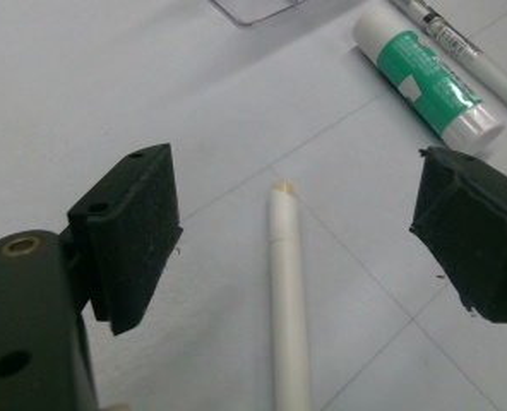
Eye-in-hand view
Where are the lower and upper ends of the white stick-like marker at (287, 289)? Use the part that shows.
(295, 410) and (280, 182)
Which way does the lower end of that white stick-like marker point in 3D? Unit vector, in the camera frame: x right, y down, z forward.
x=0.03, y=0.91, z=-0.42
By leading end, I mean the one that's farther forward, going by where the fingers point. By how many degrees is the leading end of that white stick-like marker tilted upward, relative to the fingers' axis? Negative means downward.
47
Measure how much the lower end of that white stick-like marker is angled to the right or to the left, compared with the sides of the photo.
Right by 4°.
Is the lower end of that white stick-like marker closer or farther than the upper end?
Closer.
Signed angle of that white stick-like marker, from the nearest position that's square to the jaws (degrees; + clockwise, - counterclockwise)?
-4
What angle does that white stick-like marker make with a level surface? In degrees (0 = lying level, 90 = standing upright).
4°.
